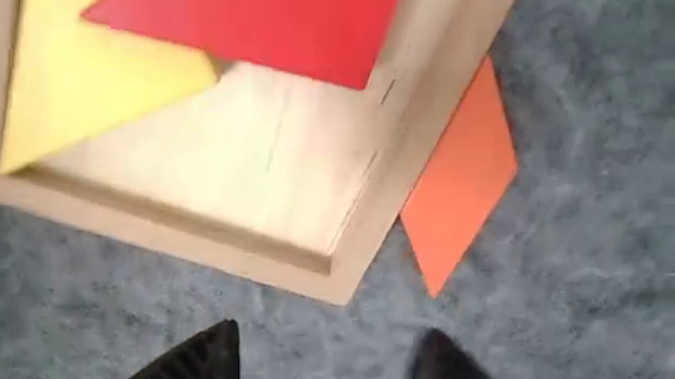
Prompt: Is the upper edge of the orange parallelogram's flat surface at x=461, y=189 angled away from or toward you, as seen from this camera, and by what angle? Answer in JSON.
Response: {"direction": "toward", "degrees": 29}

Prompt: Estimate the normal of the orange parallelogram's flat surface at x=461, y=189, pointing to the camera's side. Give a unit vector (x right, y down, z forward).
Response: [0.06, 0.46, -0.88]

